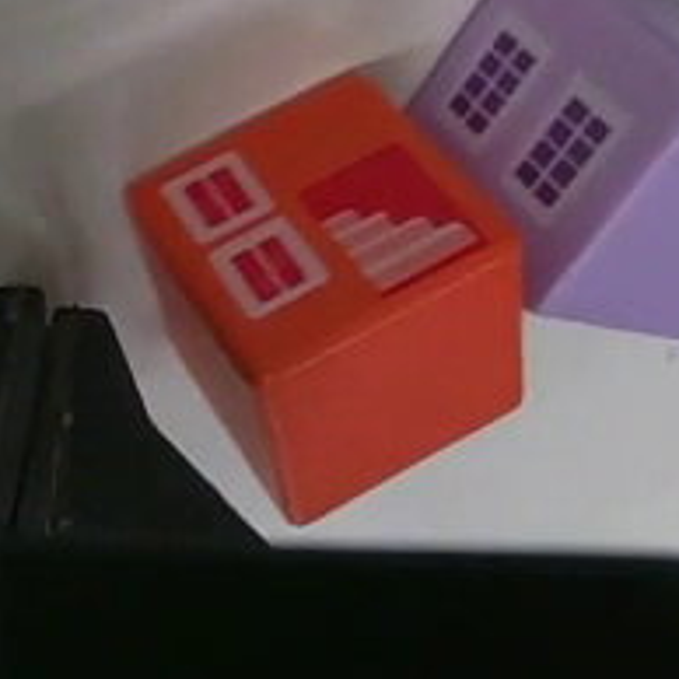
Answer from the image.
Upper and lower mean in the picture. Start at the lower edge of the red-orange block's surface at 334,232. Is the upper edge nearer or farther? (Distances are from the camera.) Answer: Farther
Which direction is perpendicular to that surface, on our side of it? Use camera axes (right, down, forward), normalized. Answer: x=-0.09, y=-0.54, z=-0.84
